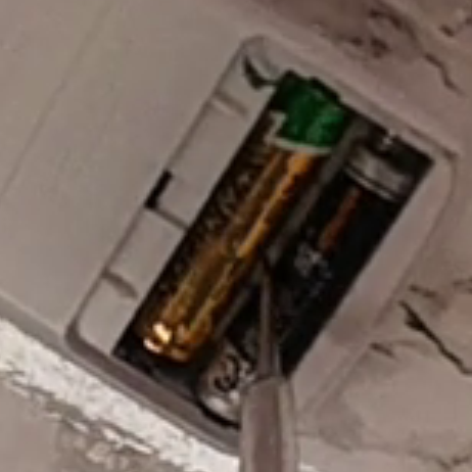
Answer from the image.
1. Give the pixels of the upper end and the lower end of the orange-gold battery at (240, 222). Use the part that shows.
(323, 85) and (157, 358)
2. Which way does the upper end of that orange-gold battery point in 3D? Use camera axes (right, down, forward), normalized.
(0.51, -0.83, -0.24)
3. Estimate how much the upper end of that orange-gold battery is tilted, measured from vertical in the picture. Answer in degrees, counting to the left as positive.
-31
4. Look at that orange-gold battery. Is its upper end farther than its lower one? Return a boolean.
false
